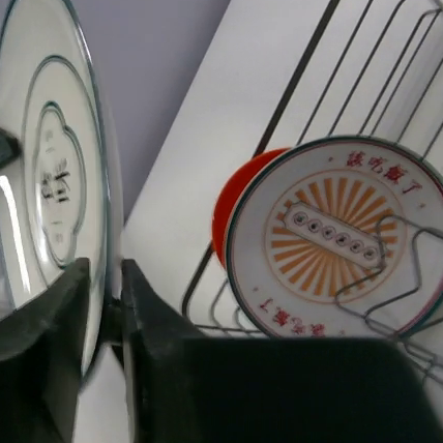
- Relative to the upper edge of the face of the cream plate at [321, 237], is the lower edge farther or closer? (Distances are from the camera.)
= Farther
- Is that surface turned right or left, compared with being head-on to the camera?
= Right
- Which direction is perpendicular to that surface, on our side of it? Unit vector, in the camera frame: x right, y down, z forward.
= [0.15, 0.22, -0.96]
